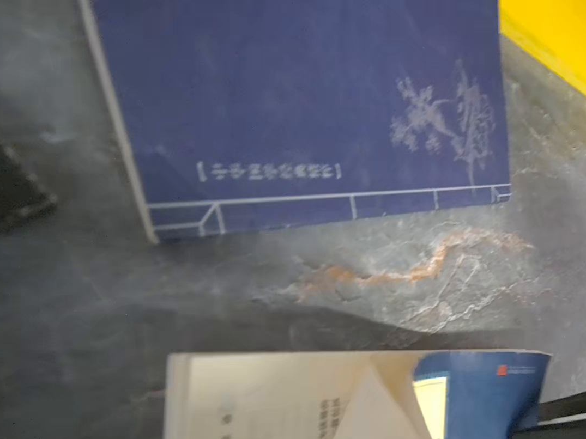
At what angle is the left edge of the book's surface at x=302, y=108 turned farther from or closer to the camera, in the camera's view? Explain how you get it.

Normal (right, down, forward): x=0.46, y=-0.06, z=-0.89
Result: 31 degrees closer.

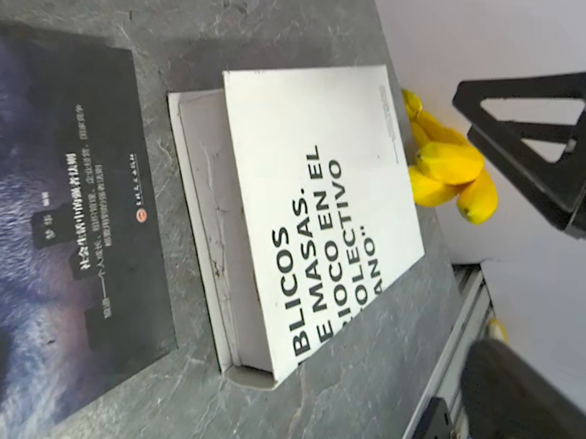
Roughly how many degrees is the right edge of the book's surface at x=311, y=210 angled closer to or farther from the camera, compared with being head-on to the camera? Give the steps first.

Normal (right, down, forward): x=0.81, y=-0.05, z=-0.58
Result: 56 degrees farther.

